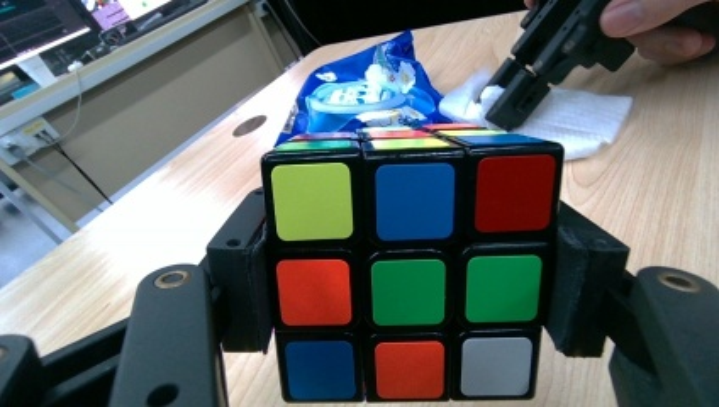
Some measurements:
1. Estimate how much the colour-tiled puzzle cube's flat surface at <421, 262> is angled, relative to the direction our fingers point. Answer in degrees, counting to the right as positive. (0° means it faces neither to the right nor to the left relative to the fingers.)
-1
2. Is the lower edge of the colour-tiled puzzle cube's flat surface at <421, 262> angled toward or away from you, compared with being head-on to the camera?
Away.
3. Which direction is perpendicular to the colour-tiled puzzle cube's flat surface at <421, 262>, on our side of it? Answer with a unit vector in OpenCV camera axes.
(-0.02, 0.22, -0.97)
